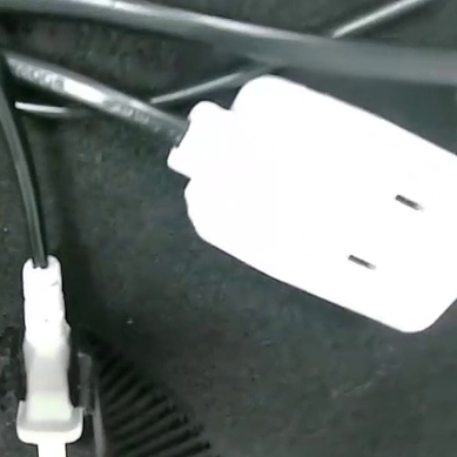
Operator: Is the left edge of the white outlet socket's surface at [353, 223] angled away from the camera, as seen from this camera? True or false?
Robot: False.
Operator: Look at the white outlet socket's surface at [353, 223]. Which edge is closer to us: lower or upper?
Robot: Upper.
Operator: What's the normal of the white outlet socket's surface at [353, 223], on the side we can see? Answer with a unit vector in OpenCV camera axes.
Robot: [0.17, 0.37, -0.91]
